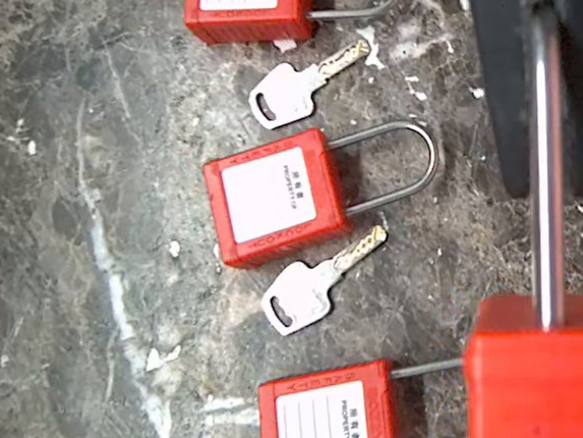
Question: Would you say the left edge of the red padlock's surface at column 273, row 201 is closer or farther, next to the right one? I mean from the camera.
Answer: Farther

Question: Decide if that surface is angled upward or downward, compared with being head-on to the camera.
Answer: Up

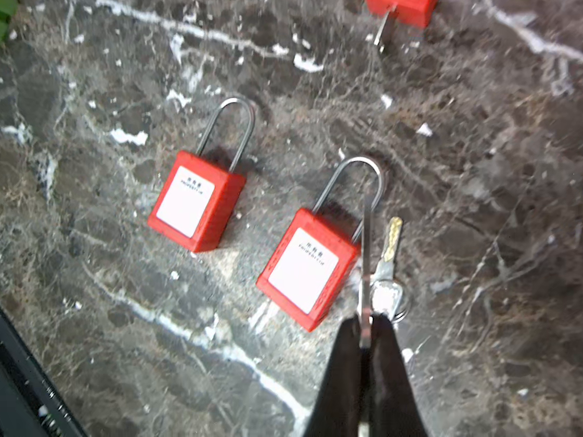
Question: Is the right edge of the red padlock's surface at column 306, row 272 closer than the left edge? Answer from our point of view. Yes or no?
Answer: Yes

